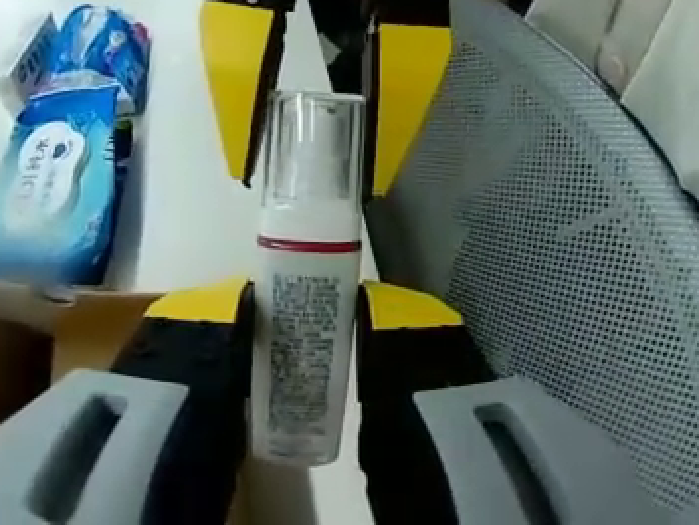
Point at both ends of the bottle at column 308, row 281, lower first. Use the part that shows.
column 299, row 464 and column 315, row 93

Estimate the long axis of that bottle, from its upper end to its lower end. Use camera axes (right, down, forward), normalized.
x=-0.03, y=0.99, z=0.15

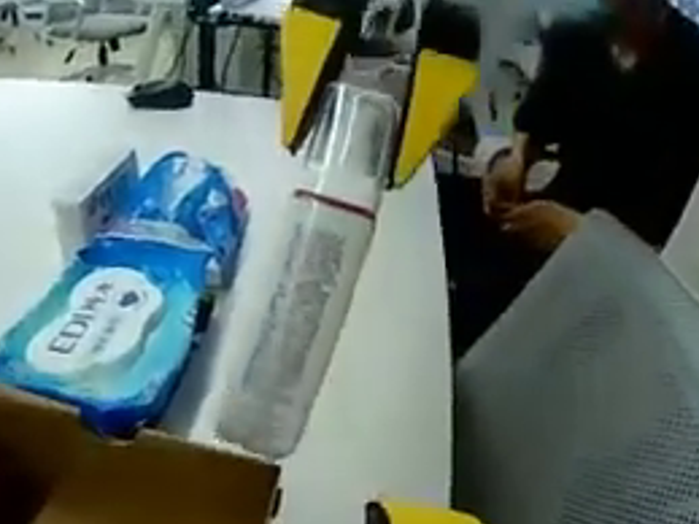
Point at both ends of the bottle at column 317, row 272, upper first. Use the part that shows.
column 366, row 88 and column 257, row 454

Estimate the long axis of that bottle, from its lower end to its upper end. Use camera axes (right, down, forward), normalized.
x=0.28, y=-0.96, z=0.08

